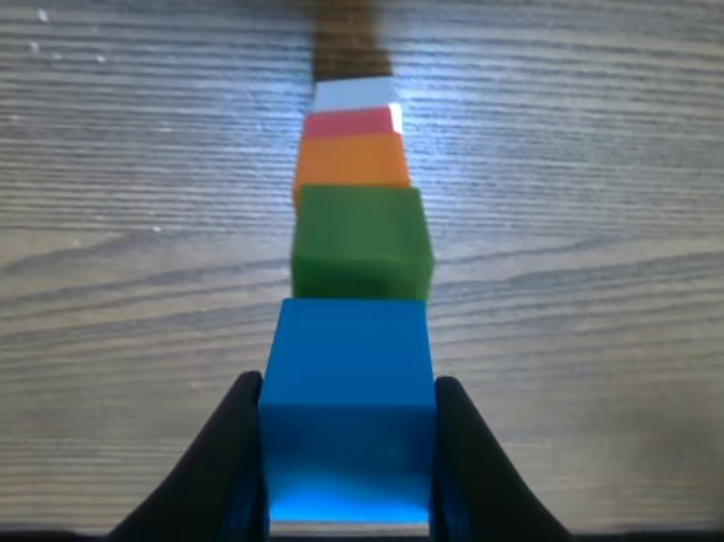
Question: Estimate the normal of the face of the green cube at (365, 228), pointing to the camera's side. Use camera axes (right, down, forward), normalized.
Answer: (0.05, -0.68, -0.73)

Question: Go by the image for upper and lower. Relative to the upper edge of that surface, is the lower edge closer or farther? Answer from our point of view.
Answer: closer

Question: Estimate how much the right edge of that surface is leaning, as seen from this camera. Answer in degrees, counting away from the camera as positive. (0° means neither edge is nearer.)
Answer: 5

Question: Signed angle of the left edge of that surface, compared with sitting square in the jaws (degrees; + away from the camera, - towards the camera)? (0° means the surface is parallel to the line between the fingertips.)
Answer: -2

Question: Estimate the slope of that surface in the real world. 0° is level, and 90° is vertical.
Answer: 79 degrees

